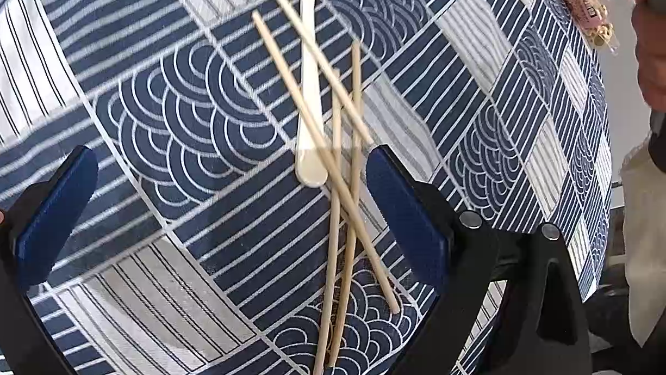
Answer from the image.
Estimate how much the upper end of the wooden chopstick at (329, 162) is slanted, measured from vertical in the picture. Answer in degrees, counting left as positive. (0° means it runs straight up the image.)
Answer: 25
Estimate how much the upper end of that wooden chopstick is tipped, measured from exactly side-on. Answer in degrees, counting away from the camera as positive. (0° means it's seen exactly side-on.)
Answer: -12
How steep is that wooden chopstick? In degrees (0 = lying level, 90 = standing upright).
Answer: 1 deg
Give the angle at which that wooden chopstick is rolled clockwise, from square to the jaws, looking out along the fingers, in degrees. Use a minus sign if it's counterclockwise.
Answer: -29
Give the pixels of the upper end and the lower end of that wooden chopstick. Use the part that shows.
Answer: (253, 10) and (396, 313)
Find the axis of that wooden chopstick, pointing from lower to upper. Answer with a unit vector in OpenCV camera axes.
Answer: x=-0.42, y=-0.88, z=-0.23
